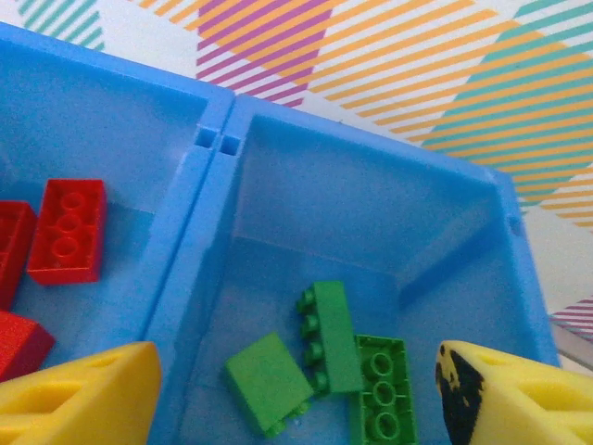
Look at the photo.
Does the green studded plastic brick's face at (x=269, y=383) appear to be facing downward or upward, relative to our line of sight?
up
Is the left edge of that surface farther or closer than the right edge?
closer
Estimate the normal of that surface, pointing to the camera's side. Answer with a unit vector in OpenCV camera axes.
(0.22, -0.55, -0.81)
